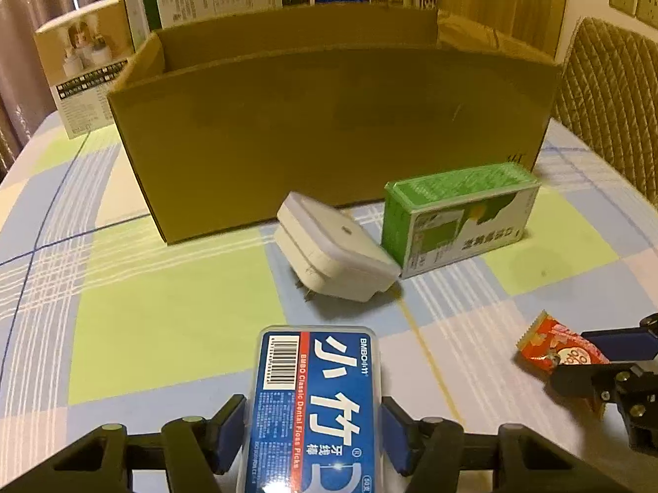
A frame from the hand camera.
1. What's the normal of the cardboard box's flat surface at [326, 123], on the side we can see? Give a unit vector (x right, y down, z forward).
[0.27, 0.69, -0.67]
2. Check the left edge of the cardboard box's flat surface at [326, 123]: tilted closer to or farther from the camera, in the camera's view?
closer
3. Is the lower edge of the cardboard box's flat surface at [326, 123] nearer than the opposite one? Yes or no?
no
